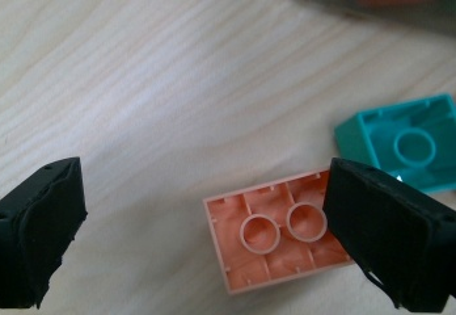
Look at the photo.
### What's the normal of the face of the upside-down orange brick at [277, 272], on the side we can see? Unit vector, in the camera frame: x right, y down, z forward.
[0.00, -0.18, -0.98]

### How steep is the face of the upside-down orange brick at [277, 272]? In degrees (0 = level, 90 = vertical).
4 degrees

